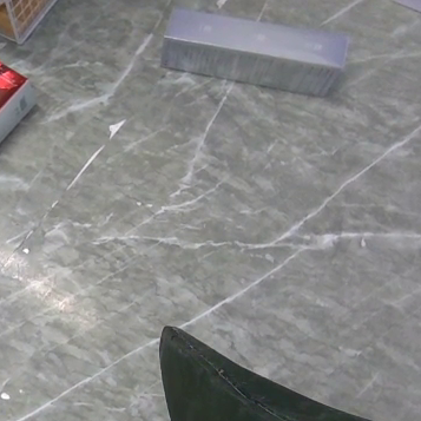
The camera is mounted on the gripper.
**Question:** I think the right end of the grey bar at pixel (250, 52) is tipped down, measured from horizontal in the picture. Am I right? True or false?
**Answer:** True.

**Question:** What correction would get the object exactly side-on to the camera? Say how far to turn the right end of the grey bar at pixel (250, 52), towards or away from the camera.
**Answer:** Turn it 2 degrees towards the camera.

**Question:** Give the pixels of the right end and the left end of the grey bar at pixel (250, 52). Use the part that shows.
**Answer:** (343, 69) and (165, 35)

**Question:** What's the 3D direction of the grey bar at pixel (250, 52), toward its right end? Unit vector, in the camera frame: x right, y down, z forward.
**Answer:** (0.96, 0.28, 0.06)

